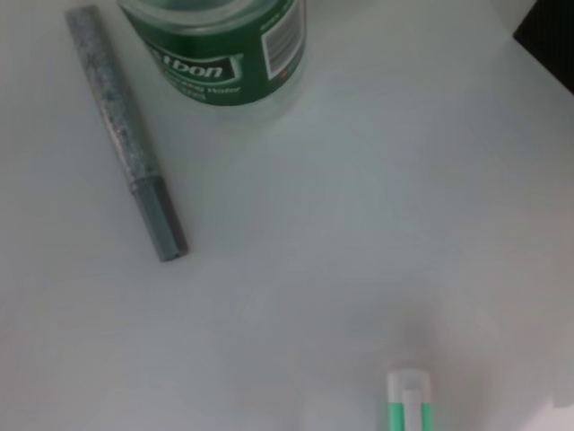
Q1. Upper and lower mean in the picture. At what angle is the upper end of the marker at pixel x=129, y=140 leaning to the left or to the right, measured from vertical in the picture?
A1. 22 deg to the left.

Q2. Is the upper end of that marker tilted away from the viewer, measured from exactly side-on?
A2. Yes.

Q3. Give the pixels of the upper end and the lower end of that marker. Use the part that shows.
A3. x=77, y=7 and x=176, y=258

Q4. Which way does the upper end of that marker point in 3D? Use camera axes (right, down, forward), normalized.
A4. (-0.39, -0.91, 0.14)

